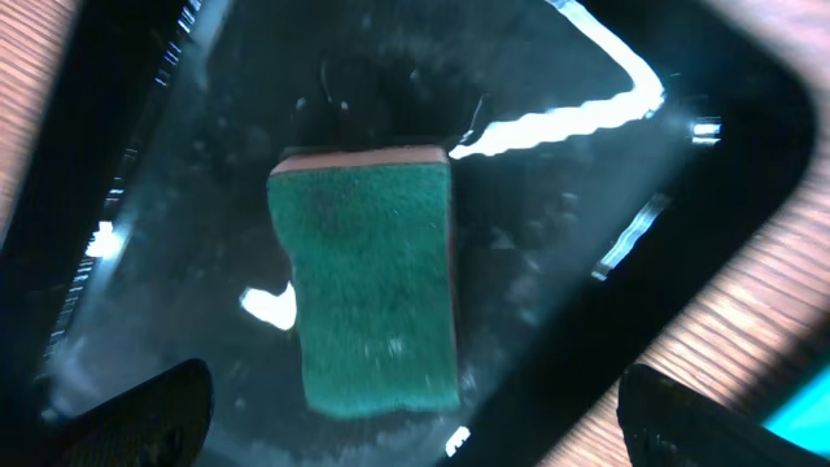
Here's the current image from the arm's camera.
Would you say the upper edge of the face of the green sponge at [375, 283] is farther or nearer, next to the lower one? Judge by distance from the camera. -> Nearer.
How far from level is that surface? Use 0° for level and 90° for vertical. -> 1 deg.
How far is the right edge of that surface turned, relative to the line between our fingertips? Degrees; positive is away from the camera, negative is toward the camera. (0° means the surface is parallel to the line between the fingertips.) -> -2
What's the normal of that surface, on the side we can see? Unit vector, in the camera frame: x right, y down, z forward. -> [-0.04, 0.29, -0.96]
